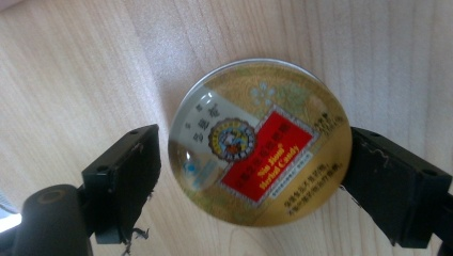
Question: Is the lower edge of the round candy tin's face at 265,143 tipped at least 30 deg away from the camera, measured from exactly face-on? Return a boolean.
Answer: False

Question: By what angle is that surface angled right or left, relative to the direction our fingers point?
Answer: 3 deg left.

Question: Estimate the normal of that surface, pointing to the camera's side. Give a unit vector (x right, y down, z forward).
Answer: x=-0.04, y=0.28, z=-0.96

